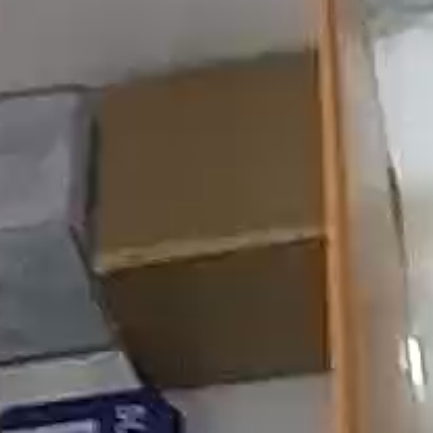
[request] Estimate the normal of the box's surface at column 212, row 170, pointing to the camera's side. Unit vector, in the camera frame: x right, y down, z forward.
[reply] (-0.21, -0.66, -0.72)
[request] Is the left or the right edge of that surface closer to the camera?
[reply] the right edge
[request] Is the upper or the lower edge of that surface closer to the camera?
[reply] the lower edge
